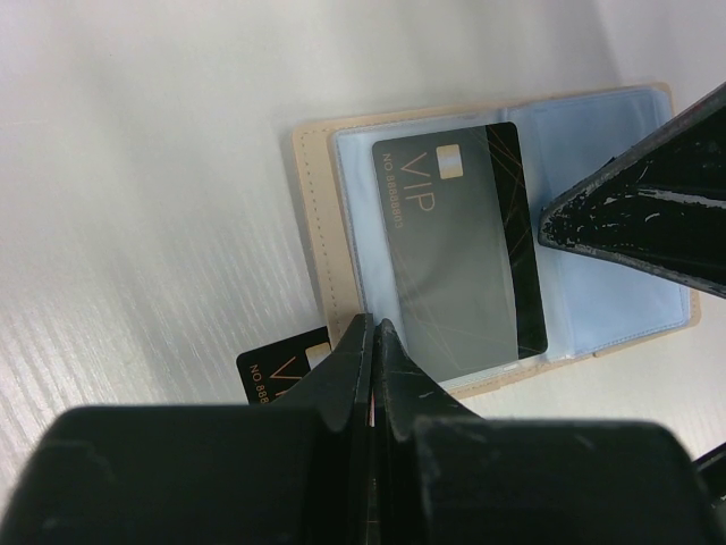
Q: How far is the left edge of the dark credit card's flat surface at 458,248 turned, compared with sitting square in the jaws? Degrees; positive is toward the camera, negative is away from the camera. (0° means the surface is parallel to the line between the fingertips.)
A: 13
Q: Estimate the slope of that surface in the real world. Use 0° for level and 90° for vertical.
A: 3°
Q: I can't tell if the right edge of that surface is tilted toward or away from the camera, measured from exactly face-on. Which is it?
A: away
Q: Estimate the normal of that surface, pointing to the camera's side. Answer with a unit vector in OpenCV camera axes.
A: (0.19, 0.06, -0.98)
